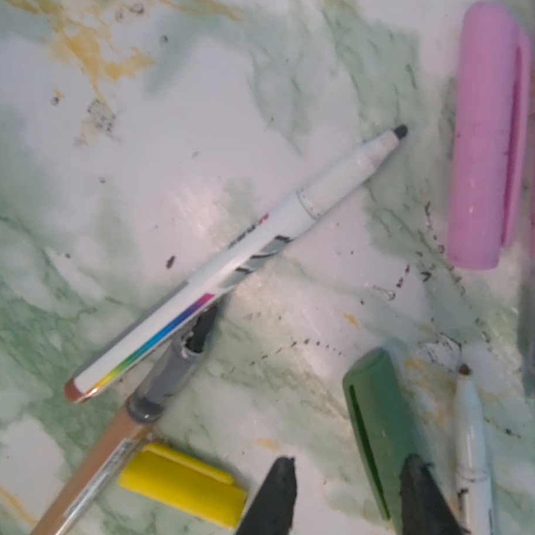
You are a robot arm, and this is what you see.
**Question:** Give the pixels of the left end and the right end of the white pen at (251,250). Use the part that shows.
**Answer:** (66,397) and (406,127)

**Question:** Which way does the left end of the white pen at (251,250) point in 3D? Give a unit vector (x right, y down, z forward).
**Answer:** x=-0.75, y=0.55, z=0.36

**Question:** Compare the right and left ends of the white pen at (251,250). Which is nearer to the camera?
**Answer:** Right.

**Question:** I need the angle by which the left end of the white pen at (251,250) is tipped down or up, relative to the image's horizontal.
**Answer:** Down by 38 degrees.

